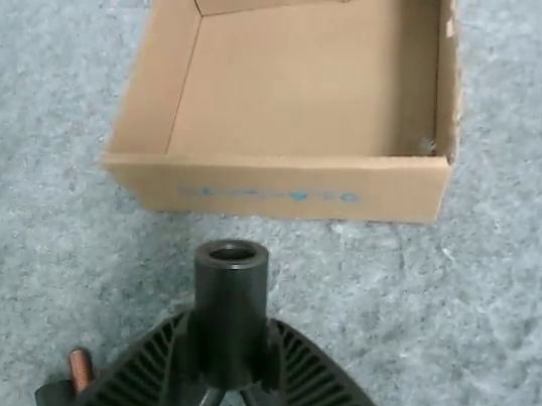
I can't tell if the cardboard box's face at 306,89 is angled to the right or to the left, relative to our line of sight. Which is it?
Left

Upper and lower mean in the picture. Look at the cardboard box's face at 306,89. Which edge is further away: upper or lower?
Upper

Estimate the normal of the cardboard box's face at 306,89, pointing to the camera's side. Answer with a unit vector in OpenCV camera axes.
[-0.22, -0.45, -0.87]

